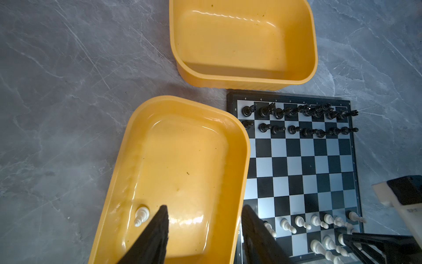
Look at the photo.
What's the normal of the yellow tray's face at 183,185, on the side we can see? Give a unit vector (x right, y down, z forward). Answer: [0.24, -0.08, -0.97]
